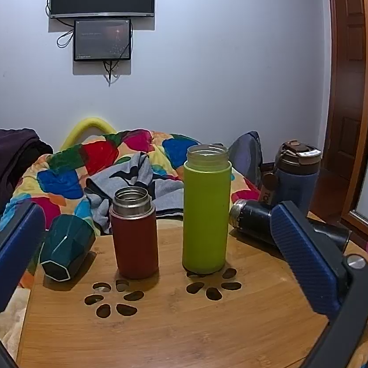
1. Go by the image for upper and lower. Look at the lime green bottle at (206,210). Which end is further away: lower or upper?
The lower end.
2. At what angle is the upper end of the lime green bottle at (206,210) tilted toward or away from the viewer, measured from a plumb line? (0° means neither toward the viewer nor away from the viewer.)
1 deg away from the viewer.
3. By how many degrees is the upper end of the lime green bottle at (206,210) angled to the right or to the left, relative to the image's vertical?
1 deg to the right.
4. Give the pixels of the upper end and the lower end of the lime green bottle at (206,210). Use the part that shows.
(207,144) and (204,275)
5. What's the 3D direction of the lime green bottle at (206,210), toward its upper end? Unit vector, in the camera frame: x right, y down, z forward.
(-0.02, -0.93, -0.38)
